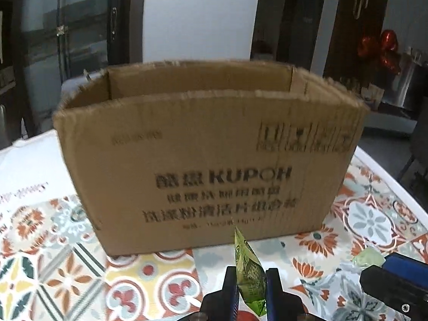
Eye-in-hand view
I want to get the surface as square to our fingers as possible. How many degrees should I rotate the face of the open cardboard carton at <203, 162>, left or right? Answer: Turn it left by 18°.
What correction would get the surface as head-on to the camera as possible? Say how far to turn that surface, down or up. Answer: Turn it up by 34°.
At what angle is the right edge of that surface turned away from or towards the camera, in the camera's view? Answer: Away from the camera by 7°.
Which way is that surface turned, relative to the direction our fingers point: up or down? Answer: Down.
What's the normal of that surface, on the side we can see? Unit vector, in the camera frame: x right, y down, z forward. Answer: [0.14, 0.56, -0.82]
